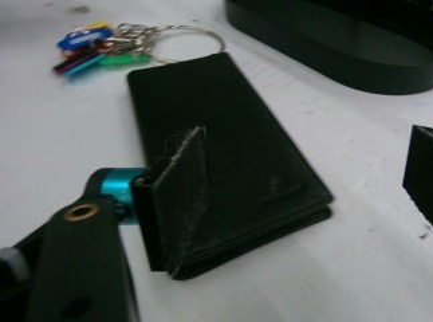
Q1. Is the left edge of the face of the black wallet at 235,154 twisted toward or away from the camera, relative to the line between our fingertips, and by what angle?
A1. Away by 1°.

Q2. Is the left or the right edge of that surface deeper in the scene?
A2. Left.

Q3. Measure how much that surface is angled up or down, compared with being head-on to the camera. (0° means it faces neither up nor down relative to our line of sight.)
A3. Up by 42°.

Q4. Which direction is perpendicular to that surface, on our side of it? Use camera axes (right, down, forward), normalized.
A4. (-0.18, -0.65, -0.74)

